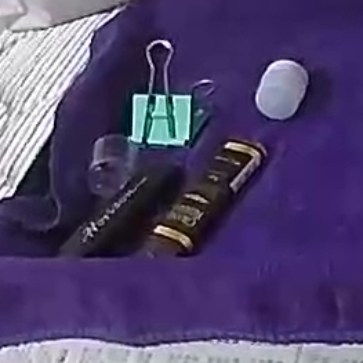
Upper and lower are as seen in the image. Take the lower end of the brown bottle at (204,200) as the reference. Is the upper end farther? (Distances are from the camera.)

yes

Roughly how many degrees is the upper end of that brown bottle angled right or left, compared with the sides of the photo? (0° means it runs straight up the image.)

right by 40°

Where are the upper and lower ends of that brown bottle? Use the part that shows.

(256,139) and (154,262)

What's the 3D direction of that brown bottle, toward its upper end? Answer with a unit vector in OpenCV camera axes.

(0.61, -0.68, 0.40)

